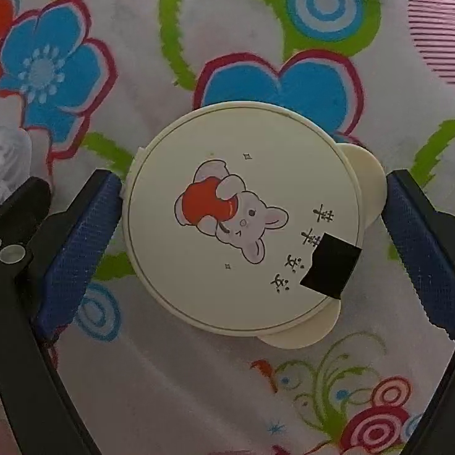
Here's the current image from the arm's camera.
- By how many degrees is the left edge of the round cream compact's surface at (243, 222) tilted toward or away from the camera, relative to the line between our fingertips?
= 2 degrees away from the camera
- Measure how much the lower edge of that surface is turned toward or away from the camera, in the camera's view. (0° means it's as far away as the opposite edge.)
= 4 degrees away from the camera
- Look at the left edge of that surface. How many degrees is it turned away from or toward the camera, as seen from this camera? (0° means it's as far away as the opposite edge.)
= 3 degrees away from the camera
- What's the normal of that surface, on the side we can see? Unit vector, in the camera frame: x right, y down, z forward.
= x=-0.10, y=0.08, z=-0.99
